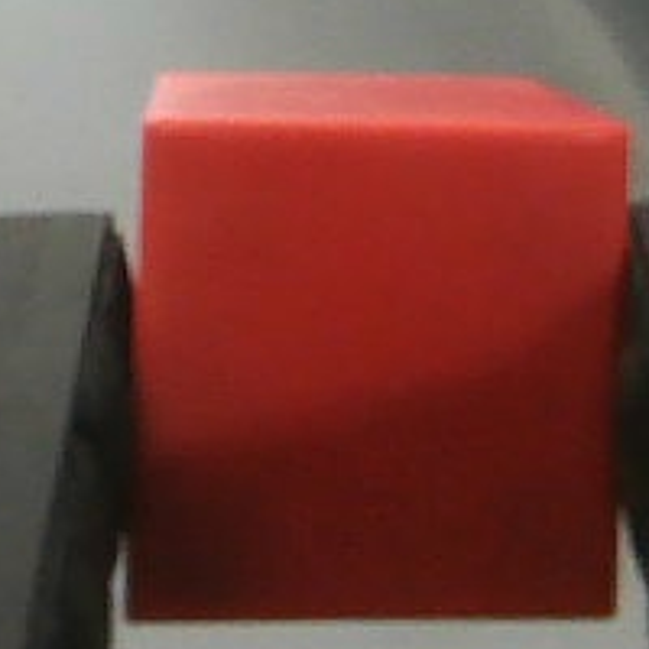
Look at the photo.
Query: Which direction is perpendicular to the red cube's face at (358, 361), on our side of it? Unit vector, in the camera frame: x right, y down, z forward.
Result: x=0.06, y=0.41, z=-0.91
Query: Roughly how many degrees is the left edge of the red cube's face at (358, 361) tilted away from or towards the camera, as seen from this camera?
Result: 5 degrees towards.
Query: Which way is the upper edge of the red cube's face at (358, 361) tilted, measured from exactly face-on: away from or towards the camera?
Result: Towards.
